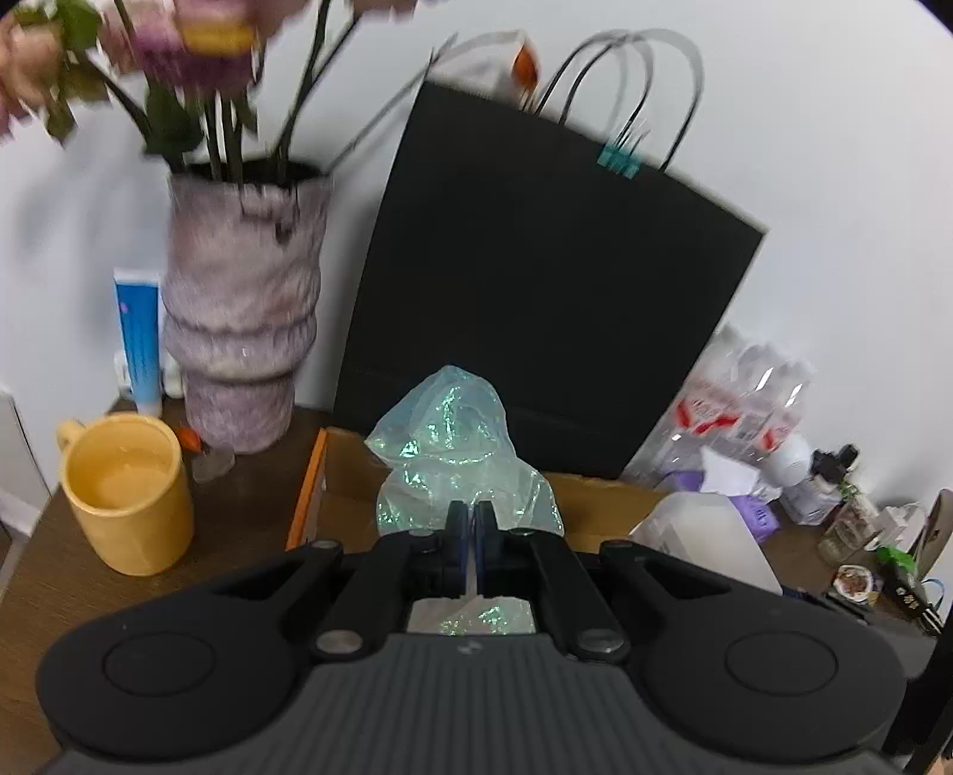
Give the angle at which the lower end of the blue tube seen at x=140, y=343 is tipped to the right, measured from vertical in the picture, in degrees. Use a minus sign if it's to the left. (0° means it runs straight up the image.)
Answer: 5
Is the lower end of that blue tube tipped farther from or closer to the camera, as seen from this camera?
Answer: Farther
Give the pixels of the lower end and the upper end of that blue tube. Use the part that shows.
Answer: x=150, y=419 and x=137, y=267
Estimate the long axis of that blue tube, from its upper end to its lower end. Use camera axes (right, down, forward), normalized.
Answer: x=-0.30, y=0.82, z=0.49
